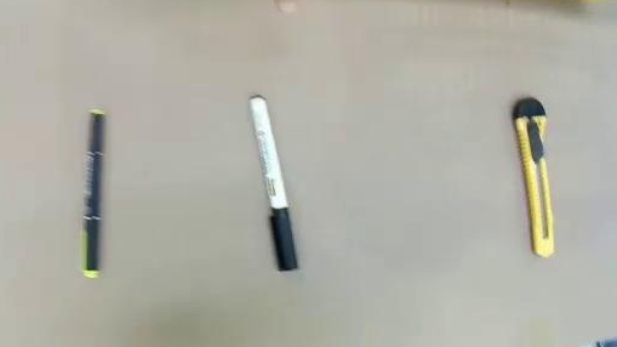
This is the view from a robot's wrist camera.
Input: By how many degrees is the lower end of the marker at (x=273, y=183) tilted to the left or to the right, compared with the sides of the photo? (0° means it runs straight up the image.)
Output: 10° right
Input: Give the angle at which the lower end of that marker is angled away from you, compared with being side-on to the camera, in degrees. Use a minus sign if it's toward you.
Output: -5
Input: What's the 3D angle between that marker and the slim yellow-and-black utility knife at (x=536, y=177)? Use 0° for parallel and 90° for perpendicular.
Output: 6°
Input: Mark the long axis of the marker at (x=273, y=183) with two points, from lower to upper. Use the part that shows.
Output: (x=288, y=270) and (x=257, y=95)
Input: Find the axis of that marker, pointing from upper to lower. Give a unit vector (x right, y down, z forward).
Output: [0.18, 0.98, -0.10]
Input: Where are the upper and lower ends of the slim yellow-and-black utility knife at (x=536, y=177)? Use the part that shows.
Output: (x=524, y=98) and (x=543, y=256)
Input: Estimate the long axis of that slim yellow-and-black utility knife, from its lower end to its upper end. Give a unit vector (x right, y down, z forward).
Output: [-0.18, -0.98, 0.00]
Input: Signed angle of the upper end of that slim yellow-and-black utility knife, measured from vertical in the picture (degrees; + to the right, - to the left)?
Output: -7
